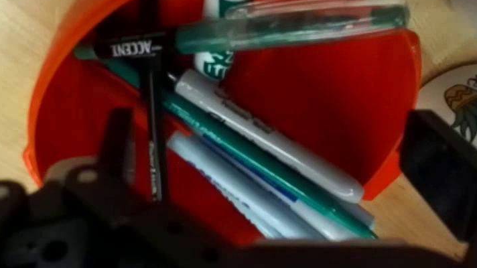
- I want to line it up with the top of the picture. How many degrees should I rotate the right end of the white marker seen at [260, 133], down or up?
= Turn it up by 34°
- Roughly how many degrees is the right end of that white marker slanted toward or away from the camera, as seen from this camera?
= 0°
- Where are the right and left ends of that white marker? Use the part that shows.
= [359, 200] and [170, 72]
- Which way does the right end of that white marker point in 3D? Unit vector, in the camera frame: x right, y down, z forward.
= [0.83, 0.56, -0.04]
